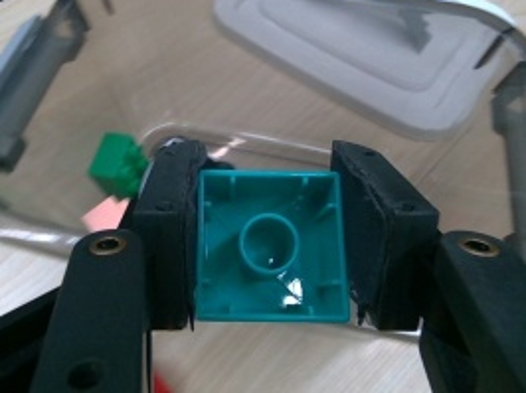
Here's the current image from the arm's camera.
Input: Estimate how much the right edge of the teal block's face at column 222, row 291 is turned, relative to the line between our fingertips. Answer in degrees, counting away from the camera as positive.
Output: 1
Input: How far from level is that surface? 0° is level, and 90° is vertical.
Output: 10°
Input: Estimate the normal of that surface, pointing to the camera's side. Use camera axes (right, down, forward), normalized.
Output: [0.09, -0.27, -0.96]
